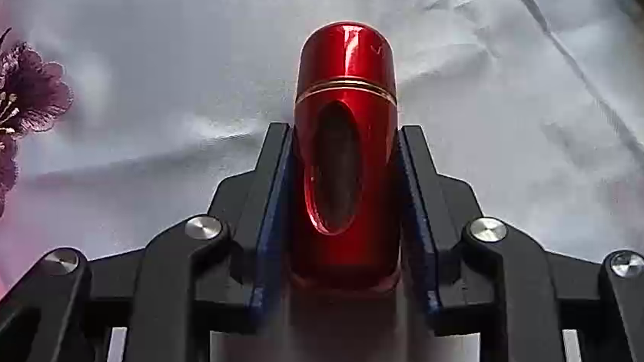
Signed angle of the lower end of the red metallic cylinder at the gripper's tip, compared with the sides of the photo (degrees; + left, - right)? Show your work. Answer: Ends: lower [350, 291]; upper [342, 22]
Result: -2
